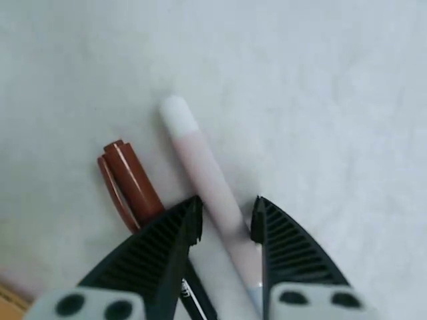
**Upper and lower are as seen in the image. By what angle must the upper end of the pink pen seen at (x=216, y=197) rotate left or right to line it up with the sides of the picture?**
turn it right by 25°

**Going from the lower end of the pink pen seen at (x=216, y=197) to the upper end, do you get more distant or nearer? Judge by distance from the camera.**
nearer

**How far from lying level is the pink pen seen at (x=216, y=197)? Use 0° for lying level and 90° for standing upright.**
2°

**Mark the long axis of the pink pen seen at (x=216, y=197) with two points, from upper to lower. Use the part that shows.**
(x=168, y=96) and (x=268, y=307)

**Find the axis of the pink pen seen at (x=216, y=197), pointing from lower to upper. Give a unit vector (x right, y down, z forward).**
(-0.42, -0.90, -0.15)

